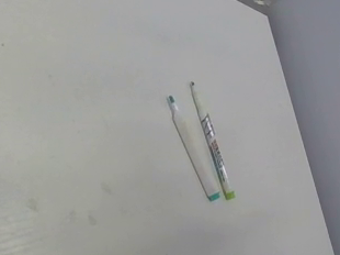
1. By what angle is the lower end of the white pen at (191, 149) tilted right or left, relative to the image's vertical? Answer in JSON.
{"direction": "right", "degrees": 25}
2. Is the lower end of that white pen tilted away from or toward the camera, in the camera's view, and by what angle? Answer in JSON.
{"direction": "away", "degrees": 5}
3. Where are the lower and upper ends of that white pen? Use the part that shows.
(215, 199) and (167, 97)
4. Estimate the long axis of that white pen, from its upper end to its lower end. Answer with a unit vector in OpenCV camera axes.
(0.43, 0.90, 0.03)
